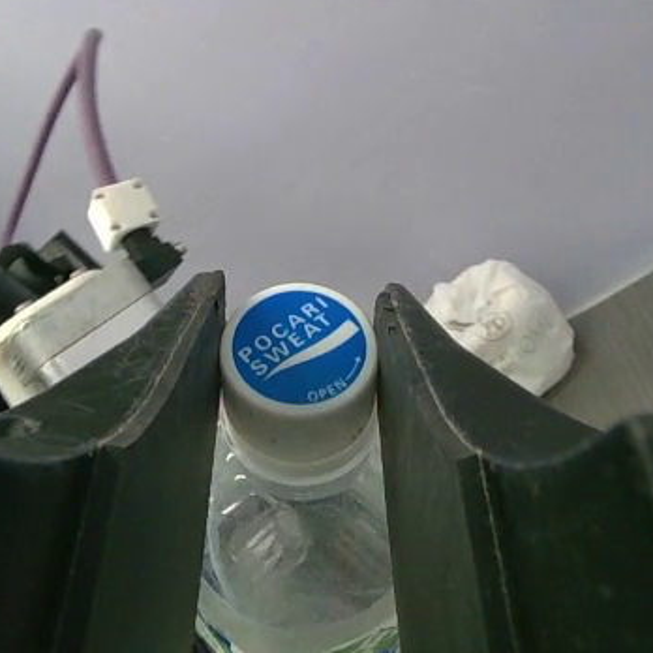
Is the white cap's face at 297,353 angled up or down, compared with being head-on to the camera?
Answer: up
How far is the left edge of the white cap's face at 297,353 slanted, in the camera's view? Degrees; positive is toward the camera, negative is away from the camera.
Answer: -2
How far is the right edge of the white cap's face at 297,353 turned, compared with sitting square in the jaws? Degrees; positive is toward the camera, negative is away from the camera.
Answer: 1
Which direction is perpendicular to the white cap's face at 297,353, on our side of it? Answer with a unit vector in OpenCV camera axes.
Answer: (0.00, -0.58, -0.81)
